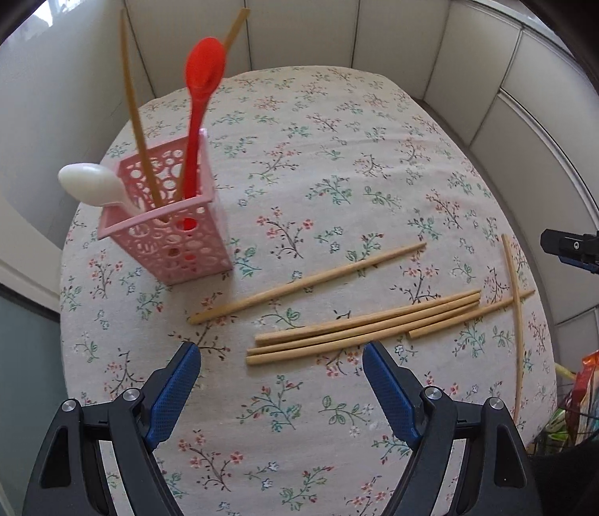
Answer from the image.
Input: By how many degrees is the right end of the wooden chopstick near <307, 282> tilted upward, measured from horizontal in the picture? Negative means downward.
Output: 18
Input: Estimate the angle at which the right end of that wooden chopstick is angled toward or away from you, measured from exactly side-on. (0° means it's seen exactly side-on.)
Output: Away from me by 15°.
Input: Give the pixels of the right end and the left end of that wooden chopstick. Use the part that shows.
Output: <425, 242> and <188, 321>
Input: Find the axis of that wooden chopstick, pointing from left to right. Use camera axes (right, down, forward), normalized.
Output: x=0.93, y=-0.29, z=0.20
